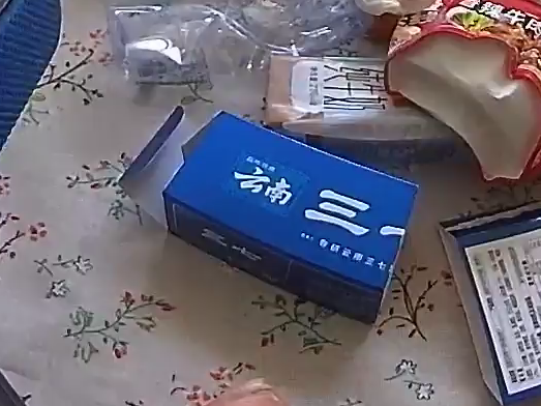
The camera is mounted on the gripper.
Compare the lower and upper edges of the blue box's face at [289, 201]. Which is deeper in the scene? Upper
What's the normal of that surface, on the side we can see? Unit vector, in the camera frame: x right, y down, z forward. x=-0.02, y=-0.38, z=-0.93
